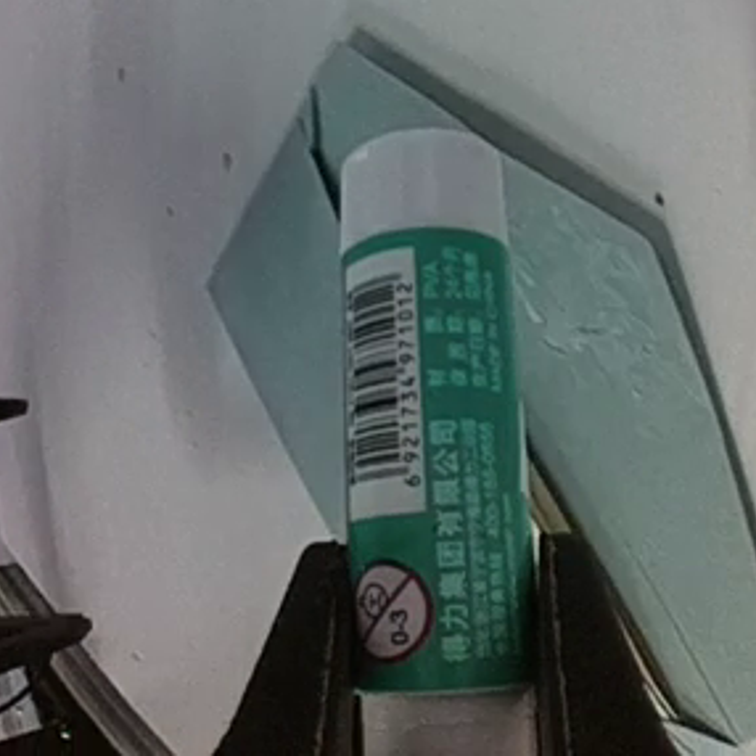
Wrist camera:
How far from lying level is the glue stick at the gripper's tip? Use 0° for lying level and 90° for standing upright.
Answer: 17°.
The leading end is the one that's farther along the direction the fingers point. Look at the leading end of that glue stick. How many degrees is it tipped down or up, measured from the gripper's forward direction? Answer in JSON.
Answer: {"direction": "up", "degrees": 40}
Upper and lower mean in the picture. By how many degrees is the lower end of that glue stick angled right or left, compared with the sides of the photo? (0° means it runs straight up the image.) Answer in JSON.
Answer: {"direction": "right", "degrees": 1}
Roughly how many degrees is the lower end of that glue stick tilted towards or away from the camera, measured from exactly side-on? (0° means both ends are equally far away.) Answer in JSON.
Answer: {"direction": "towards", "degrees": 6}
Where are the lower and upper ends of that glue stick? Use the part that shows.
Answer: (441,693) and (429,131)
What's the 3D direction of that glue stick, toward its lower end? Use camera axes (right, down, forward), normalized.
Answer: [0.00, 0.99, -0.14]
